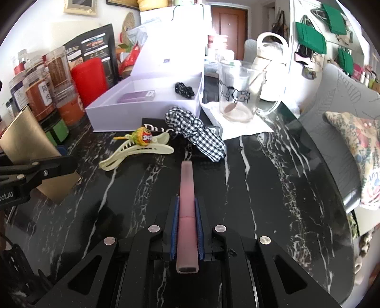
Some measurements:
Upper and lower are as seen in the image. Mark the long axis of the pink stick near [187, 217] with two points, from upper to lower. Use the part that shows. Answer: [187, 160] and [187, 273]
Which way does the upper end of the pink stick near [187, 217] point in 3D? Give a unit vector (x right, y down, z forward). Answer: (-0.02, -0.35, 0.94)
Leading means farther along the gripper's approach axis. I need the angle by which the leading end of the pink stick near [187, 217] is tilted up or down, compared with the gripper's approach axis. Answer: Up by 9°.
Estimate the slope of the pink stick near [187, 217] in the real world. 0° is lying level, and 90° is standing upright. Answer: 24°.
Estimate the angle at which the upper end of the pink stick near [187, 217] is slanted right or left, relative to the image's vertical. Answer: 0°.
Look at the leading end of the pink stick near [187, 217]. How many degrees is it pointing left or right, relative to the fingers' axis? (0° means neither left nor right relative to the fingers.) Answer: 0°.
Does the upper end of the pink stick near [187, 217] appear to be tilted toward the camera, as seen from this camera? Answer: No.
